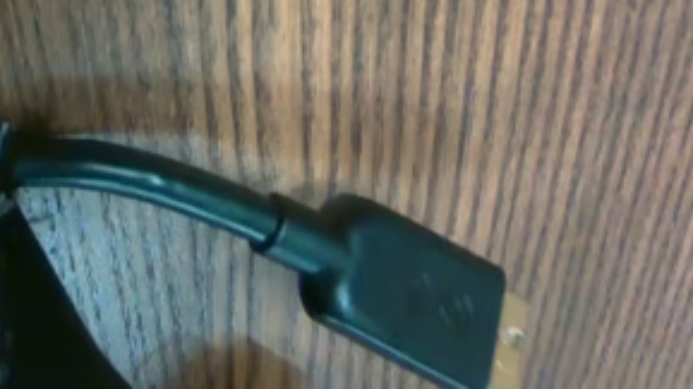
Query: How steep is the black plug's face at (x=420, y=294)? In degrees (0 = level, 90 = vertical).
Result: 26°.
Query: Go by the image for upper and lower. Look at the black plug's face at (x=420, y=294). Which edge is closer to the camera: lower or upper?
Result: Upper.
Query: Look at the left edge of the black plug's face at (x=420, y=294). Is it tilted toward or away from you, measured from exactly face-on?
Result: Toward.
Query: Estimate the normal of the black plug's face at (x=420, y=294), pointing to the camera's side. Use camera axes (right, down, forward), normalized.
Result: [0.64, 0.24, -0.73]
